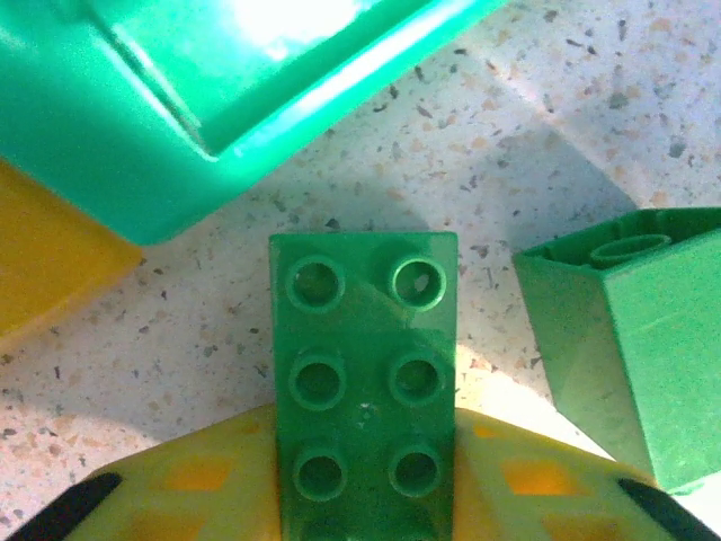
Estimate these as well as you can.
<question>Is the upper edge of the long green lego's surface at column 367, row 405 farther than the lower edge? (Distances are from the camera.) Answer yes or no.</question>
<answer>No.</answer>
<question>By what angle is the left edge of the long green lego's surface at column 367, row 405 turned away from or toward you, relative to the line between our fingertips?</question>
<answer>5 degrees toward me.</answer>
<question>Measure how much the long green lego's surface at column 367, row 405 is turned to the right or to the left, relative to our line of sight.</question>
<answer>5 degrees to the right.</answer>
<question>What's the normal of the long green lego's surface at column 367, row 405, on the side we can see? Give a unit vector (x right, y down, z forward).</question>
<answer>(0.06, 0.11, -0.99)</answer>
